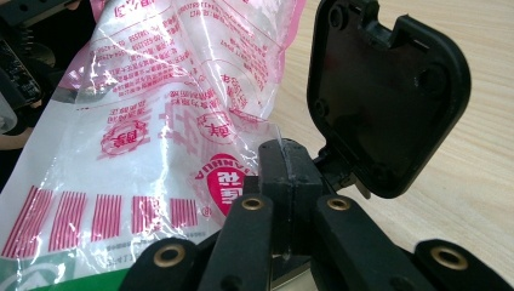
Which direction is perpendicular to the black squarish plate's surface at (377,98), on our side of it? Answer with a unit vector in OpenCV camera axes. (-0.93, 0.32, -0.19)
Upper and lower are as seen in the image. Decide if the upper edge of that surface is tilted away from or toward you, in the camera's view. Toward
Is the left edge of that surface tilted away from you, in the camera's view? Yes
